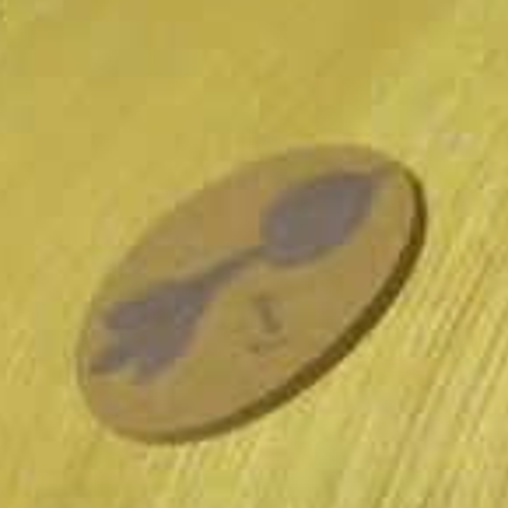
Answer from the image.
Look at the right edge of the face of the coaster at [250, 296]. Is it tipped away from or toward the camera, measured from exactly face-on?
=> toward
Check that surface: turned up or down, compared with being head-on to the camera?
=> up
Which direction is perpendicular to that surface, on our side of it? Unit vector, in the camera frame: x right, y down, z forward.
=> [-0.51, -0.63, -0.59]
